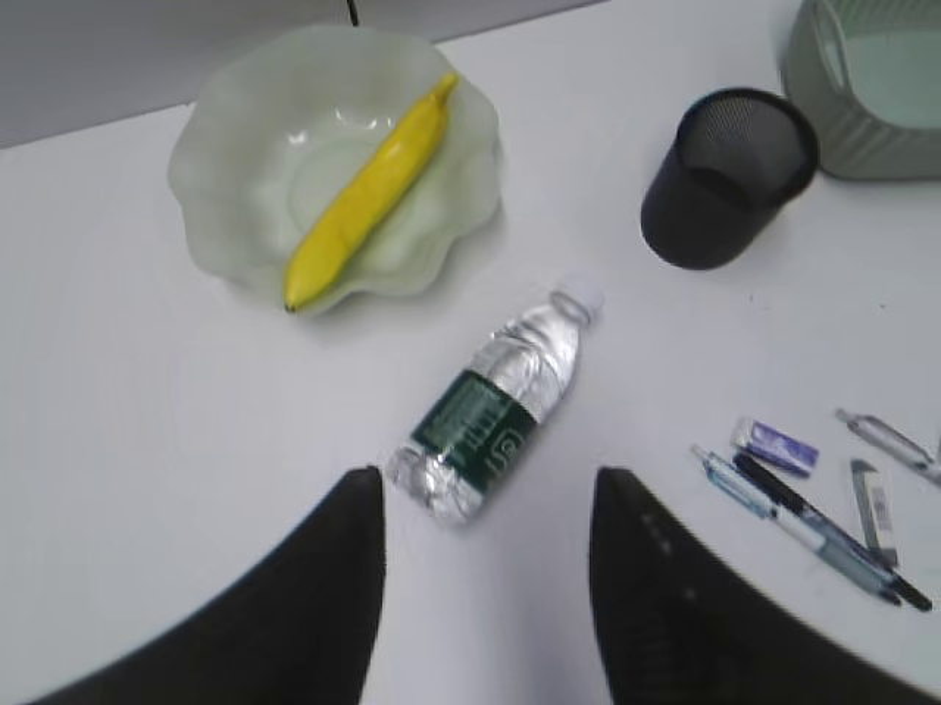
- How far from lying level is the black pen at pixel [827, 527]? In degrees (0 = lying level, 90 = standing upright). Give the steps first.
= Ends: right [932, 607]; left [734, 457]
Axis, left to right (right, down, forward): [0.77, 0.61, -0.16]
Up: [-0.01, -0.25, -0.97]
Result: 0 deg
